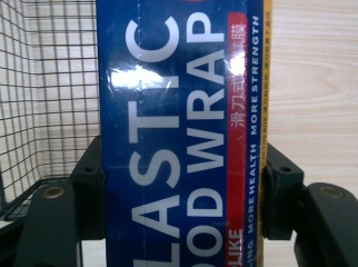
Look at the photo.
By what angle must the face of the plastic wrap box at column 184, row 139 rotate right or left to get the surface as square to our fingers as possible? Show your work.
Normal (right, down, forward): [0.06, 0.11, -0.99]
Fingers: [-0.10, -0.30, 0.95]
Result: Turn it 3° right
